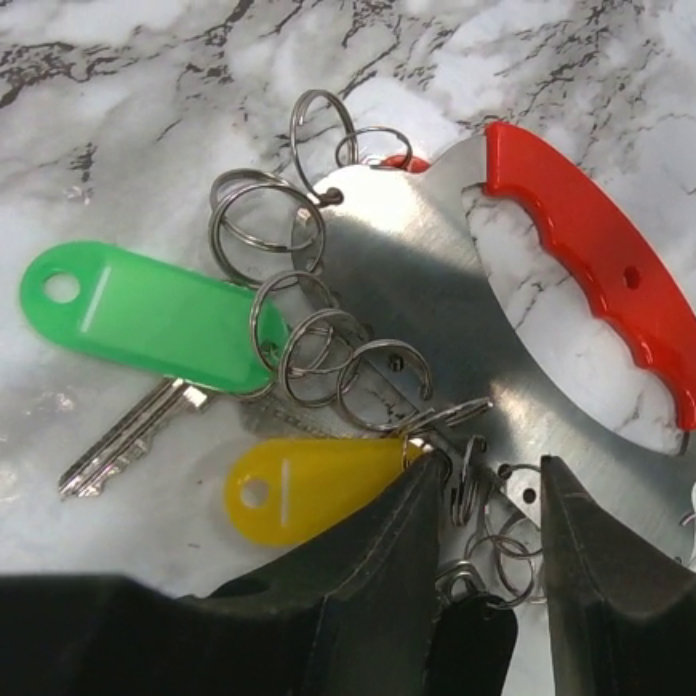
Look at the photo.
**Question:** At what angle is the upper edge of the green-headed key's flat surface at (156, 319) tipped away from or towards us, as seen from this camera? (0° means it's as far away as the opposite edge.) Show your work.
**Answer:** Normal (right, down, forward): x=0.19, y=-0.15, z=-0.97
Result: 11 degrees away from us

